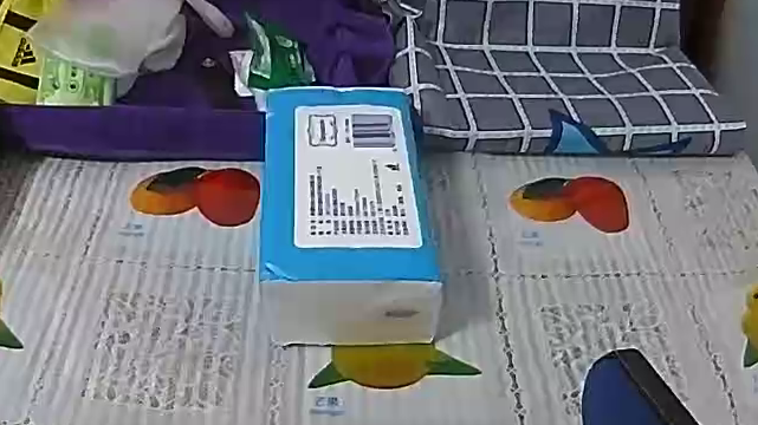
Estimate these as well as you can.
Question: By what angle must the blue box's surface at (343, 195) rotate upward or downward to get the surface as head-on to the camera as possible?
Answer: turn it down by 46°

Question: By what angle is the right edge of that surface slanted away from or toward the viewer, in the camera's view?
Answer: away by 3°

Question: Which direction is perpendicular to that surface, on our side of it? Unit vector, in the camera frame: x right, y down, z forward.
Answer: x=0.07, y=-0.70, z=-0.71

